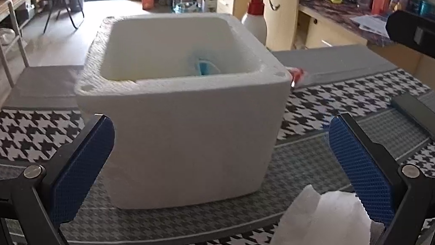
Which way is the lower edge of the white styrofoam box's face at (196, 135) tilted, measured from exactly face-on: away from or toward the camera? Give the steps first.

Normal (right, down, forward): x=0.26, y=0.65, z=-0.71
Result: Away.

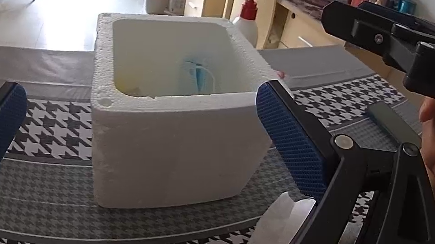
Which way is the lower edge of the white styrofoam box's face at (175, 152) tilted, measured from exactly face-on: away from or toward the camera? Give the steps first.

Normal (right, down, forward): x=0.32, y=0.70, z=-0.64
Result: Away.

